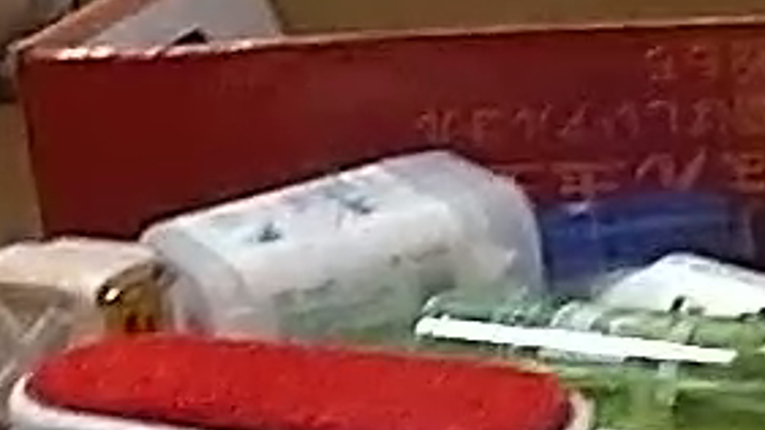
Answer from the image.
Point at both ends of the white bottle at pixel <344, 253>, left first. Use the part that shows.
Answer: <156, 296> and <532, 210>
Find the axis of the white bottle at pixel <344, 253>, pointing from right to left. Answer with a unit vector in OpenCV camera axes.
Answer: [-0.92, 0.21, -0.33]
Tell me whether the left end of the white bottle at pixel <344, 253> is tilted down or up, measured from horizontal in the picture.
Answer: down
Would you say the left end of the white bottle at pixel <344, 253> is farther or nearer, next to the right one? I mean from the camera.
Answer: nearer
